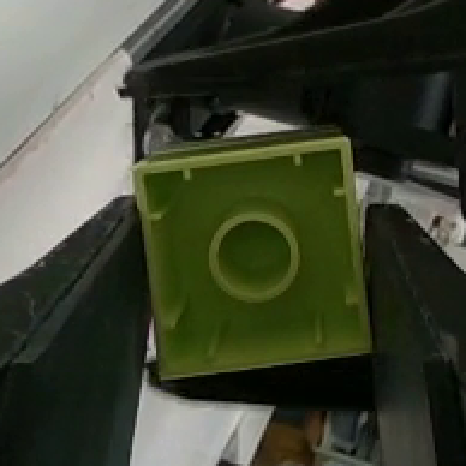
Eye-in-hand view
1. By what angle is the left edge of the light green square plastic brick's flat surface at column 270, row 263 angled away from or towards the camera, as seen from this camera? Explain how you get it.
Normal (right, down, forward): x=-0.07, y=0.12, z=-0.99
Result: 2 degrees away.
